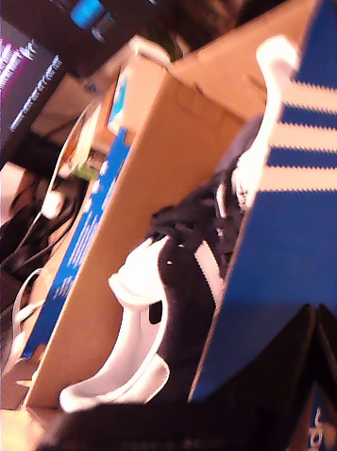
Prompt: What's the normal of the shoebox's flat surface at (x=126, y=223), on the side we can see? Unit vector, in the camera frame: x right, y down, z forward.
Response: [0.48, 0.04, -0.88]

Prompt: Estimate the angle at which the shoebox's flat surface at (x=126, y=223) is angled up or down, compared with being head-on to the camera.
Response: Down by 2 deg.

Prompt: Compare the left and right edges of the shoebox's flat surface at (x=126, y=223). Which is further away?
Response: Right.

